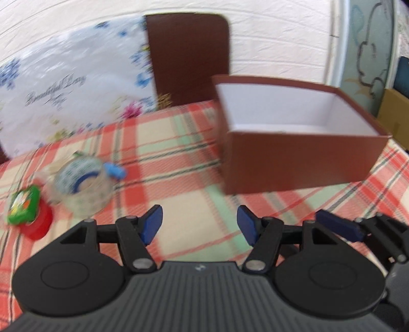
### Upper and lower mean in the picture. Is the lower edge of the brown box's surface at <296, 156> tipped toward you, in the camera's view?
No

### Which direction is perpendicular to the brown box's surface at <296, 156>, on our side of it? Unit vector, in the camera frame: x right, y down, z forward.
(0.04, 0.73, -0.69)

